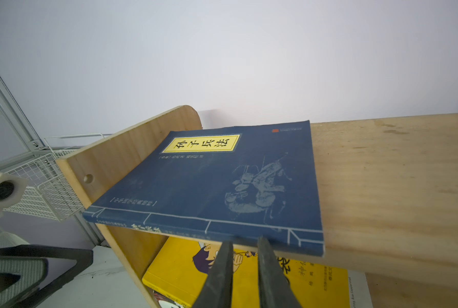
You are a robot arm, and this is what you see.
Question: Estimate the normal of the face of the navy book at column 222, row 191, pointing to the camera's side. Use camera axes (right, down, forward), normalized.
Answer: [-0.25, -0.82, -0.51]

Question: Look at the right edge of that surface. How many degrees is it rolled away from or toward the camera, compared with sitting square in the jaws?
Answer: toward by 12°

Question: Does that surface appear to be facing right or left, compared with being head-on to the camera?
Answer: left

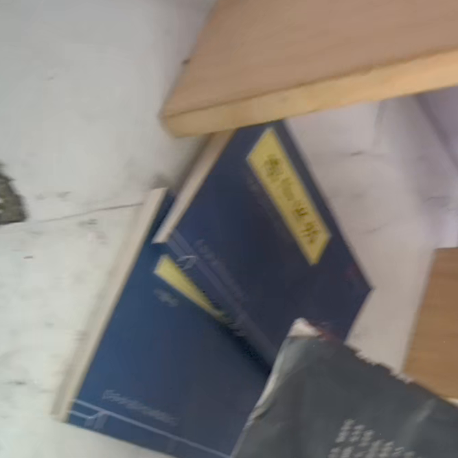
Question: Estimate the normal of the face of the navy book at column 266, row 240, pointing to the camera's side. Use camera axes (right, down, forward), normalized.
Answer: [0.69, -0.08, -0.72]

